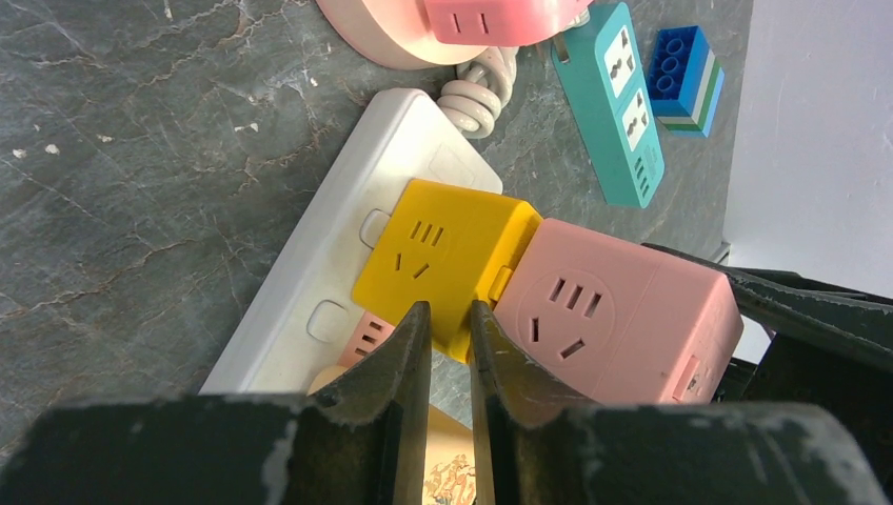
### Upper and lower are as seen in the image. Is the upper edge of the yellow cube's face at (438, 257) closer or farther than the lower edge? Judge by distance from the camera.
farther

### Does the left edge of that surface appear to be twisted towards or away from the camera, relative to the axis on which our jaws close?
away from the camera

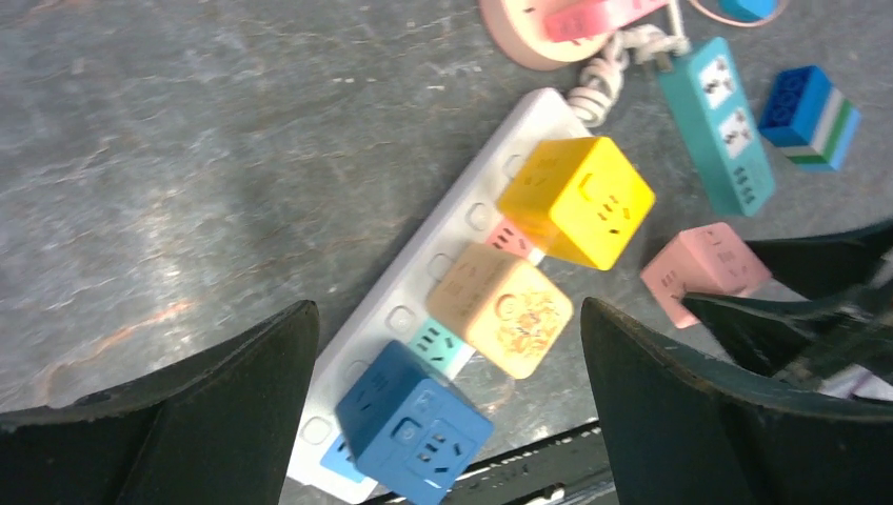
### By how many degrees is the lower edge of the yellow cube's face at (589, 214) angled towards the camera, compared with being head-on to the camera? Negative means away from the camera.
-7

